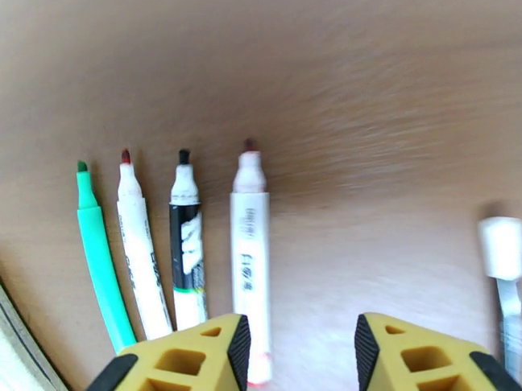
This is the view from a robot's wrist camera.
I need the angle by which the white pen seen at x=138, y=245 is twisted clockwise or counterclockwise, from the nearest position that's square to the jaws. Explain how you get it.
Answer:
Ends: upper x=125, y=149; lower x=160, y=337
Axis, lower to upper (right, down, forward): [-0.13, -0.99, -0.06]
Fingers: [0.11, -0.56, 0.82]
Result: counterclockwise by 9°
